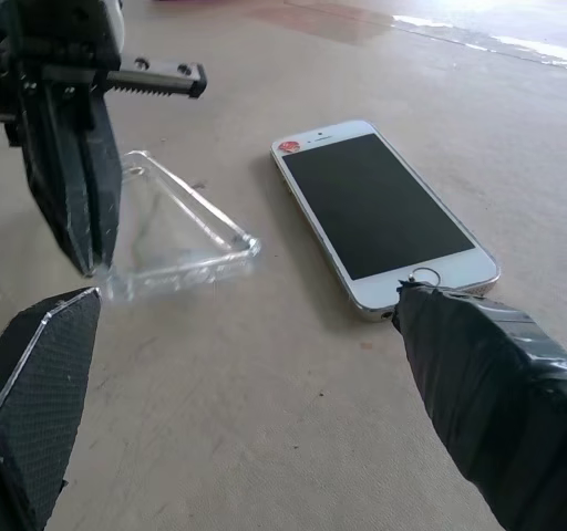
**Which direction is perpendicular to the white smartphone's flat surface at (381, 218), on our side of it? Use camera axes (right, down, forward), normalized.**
x=-0.04, y=-0.65, z=-0.76

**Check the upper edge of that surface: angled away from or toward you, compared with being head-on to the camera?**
Away from me.

